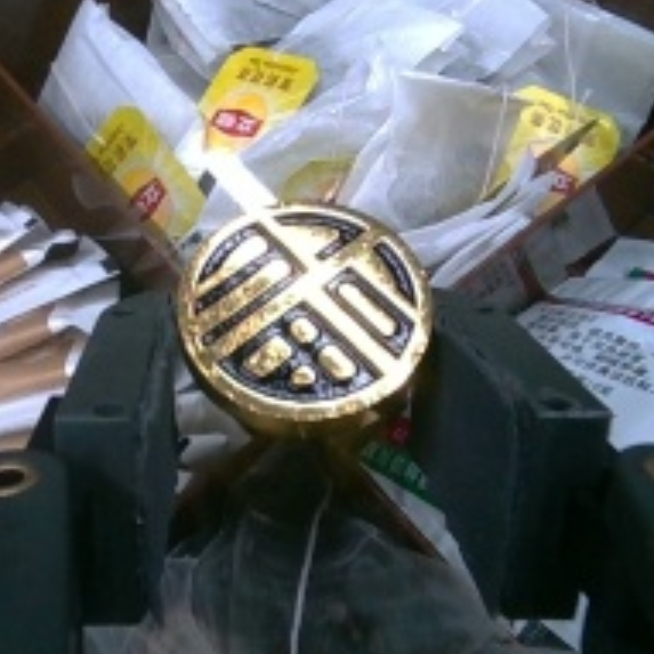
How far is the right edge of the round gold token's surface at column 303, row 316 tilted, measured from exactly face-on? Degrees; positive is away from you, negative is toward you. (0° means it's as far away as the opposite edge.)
-1
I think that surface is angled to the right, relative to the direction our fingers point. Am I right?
no
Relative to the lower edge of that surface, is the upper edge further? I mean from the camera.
yes
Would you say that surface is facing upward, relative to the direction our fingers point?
yes
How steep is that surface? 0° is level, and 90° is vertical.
11°
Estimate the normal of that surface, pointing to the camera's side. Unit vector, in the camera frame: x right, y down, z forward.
x=0.01, y=-0.37, z=-0.93
